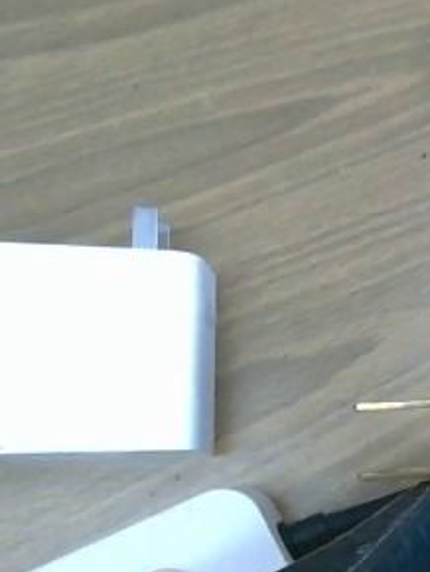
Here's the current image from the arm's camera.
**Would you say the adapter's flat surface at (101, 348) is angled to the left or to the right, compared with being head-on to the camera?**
Left.

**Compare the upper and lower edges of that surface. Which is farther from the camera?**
Upper.

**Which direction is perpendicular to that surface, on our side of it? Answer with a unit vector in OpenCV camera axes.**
x=-0.16, y=-0.26, z=-0.95

